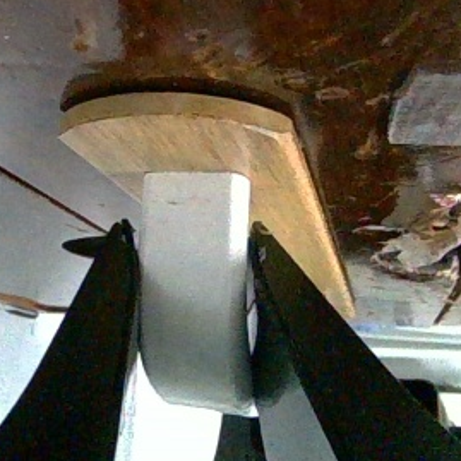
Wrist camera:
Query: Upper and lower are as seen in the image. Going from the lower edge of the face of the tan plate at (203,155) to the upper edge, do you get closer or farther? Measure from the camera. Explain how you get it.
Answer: Normal (right, down, forward): (-0.03, 0.97, -0.25)
Result: closer
